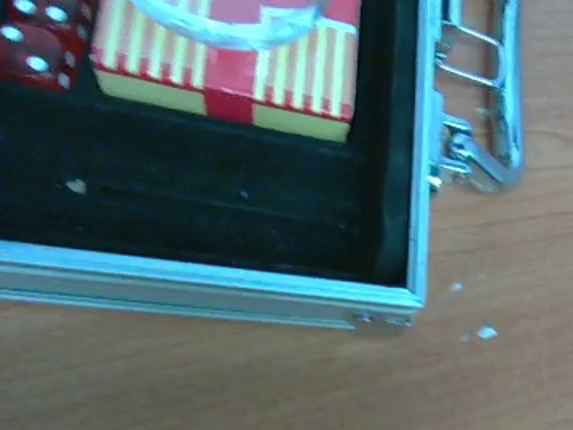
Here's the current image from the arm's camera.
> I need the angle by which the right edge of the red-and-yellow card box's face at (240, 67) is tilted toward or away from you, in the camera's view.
0 degrees
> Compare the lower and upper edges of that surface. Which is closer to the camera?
the lower edge
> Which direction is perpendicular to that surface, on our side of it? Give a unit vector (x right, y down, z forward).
x=0.04, y=-0.42, z=-0.91
